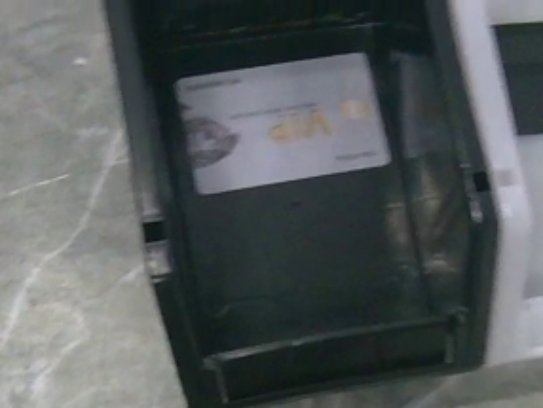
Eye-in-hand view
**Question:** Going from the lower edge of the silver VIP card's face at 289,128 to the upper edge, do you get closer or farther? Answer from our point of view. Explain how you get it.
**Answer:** Normal (right, down, forward): (-0.02, -0.39, -0.92)
Result: Farther

